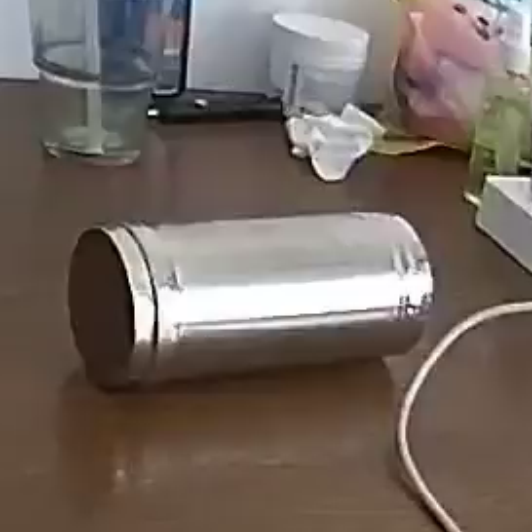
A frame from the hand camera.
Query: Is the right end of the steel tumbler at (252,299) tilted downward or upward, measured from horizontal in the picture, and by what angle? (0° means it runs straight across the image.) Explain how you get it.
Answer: Ends: right (435,283); left (67,316)
Result: 5° upward
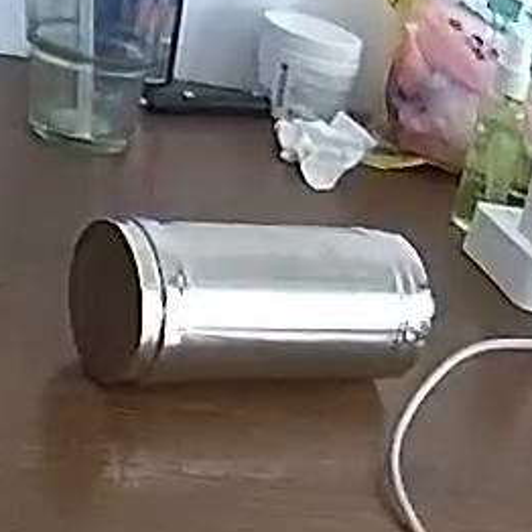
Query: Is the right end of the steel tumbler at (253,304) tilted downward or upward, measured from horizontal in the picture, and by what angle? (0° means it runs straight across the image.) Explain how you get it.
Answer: Ends: right (435,304); left (67,307)
Result: 0°
